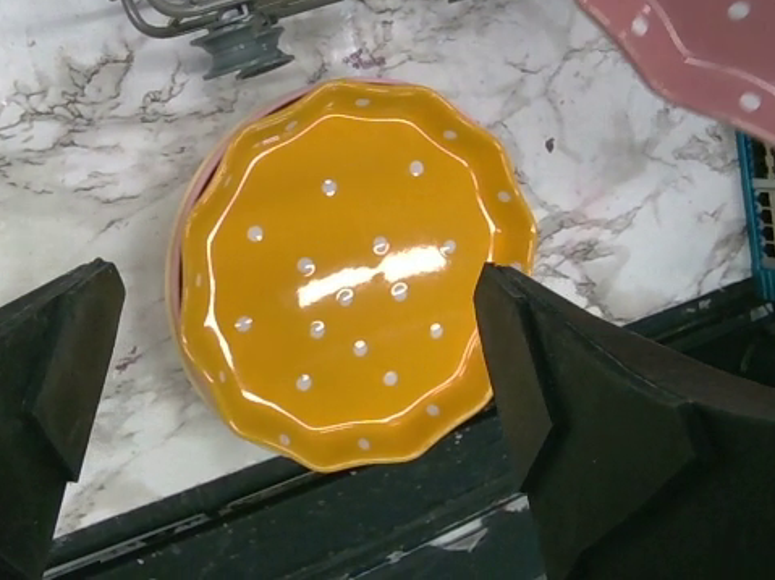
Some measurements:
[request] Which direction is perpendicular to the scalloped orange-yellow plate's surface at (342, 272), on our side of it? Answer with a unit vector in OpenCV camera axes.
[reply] x=0.45, y=0.18, z=-0.87
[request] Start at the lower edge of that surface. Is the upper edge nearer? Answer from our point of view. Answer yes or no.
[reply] Yes
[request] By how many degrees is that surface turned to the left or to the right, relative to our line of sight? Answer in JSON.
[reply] {"direction": "right", "degrees": 23}
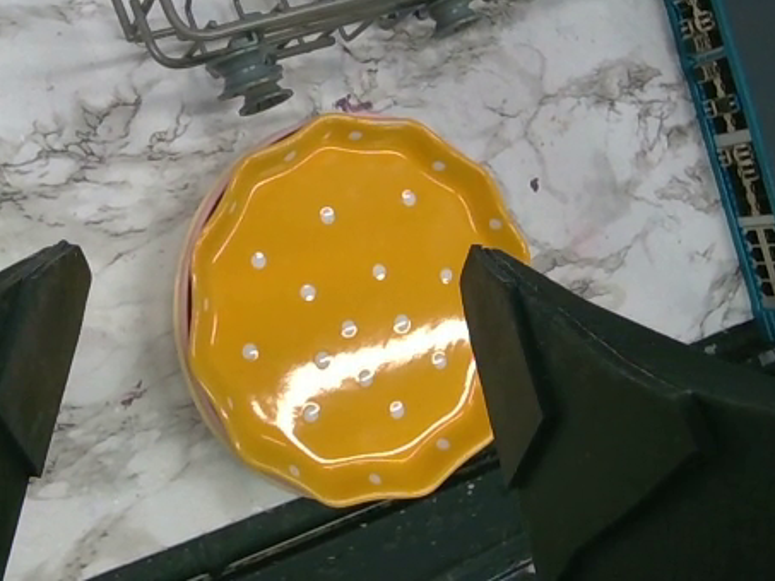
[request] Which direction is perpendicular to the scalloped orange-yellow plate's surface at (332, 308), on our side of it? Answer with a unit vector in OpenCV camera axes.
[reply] x=0.48, y=0.01, z=-0.88
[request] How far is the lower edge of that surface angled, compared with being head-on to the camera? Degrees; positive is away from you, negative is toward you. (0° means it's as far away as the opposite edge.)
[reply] 2
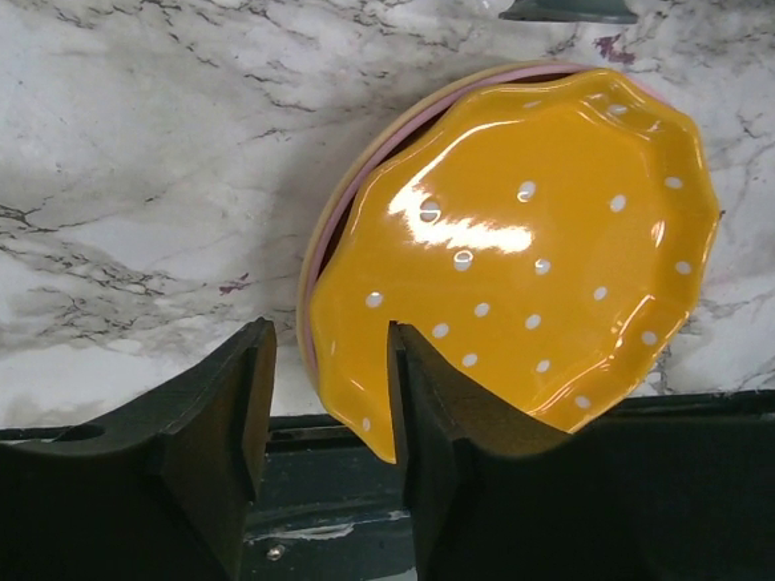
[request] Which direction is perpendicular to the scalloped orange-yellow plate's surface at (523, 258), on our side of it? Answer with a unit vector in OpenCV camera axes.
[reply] x=0.33, y=0.48, z=-0.81
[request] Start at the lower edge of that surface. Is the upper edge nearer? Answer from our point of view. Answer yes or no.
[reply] Yes
